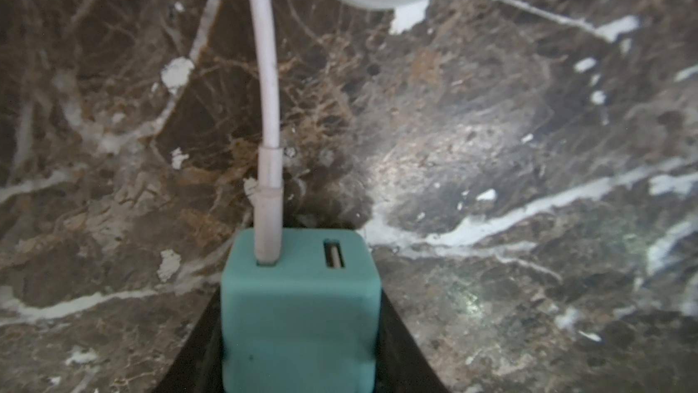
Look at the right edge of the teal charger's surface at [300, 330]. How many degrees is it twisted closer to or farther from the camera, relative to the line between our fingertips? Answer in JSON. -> {"direction": "none", "degrees": 0}
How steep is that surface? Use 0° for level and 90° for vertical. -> 7 deg
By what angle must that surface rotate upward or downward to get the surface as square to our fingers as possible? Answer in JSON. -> {"turn": "down", "degrees": 17}
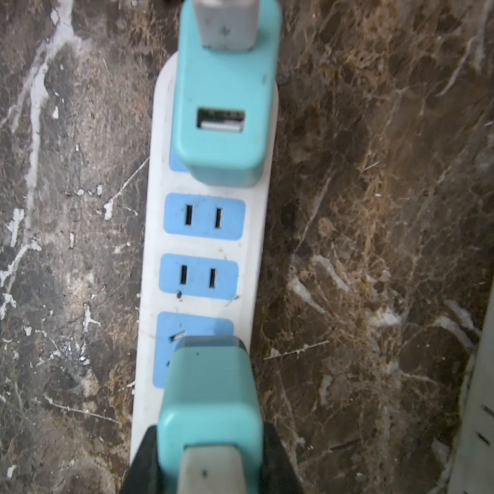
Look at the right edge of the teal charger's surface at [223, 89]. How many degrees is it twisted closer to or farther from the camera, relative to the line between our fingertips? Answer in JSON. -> {"direction": "closer", "degrees": 6}
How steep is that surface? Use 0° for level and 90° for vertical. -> 5 deg
